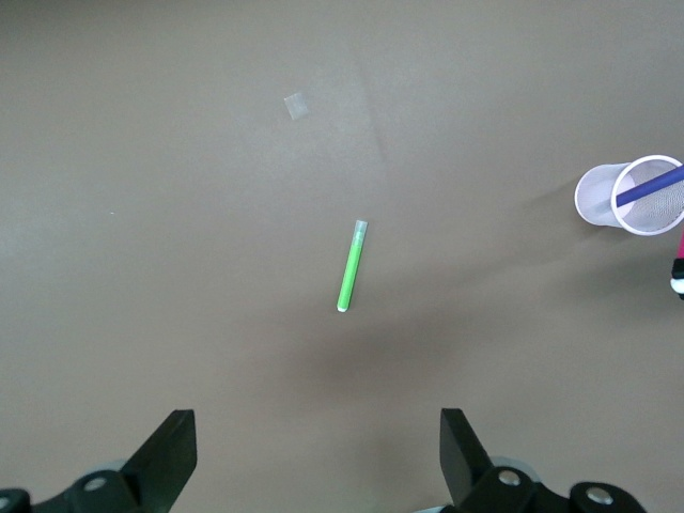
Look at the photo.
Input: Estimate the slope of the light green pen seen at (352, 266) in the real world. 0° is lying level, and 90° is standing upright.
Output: 2°
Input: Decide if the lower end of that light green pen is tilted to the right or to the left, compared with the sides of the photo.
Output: to the left
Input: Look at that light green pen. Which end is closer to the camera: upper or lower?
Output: the upper end
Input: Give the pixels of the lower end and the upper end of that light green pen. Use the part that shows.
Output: (341, 311) and (363, 220)
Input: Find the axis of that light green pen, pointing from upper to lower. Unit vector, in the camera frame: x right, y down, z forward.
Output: (-0.23, 0.96, 0.13)
